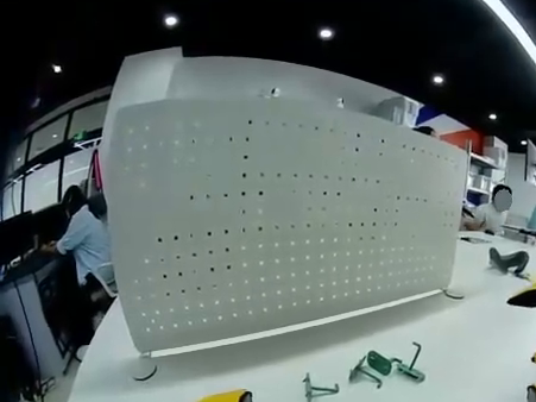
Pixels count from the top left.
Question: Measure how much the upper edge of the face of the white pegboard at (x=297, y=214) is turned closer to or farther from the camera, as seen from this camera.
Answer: 6 degrees closer

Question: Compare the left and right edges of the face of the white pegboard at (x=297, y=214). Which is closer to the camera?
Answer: left

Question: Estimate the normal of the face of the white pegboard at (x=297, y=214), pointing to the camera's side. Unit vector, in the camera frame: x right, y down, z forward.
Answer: [0.21, 0.05, -0.98]

